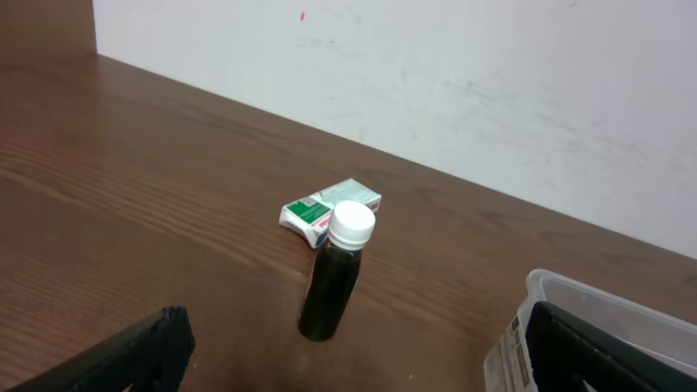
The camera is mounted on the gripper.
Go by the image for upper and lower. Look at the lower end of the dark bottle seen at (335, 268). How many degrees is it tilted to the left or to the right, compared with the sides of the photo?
17 degrees left
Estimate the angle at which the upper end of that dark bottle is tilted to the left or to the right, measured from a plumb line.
2 degrees left
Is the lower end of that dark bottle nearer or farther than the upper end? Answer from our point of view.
Farther
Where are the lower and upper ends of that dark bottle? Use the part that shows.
(313, 340) and (356, 202)
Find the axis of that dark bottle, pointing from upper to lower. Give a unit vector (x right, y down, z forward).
(-0.26, 0.88, 0.40)
